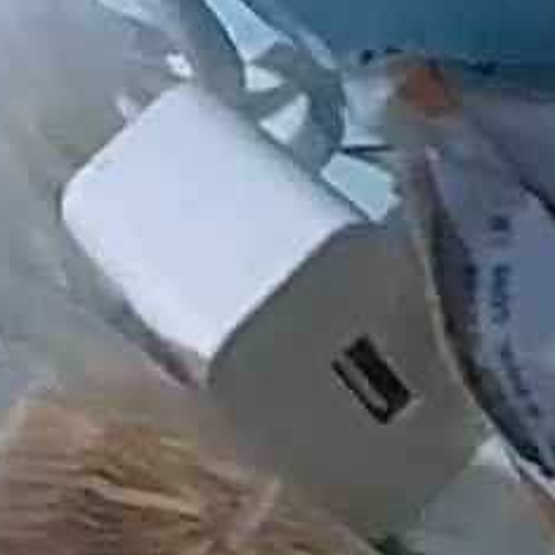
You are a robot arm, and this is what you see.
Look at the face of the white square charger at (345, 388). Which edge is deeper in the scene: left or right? The right edge
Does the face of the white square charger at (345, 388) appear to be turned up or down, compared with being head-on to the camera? Down
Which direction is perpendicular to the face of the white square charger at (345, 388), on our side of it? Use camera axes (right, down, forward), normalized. x=0.44, y=0.42, z=-0.79
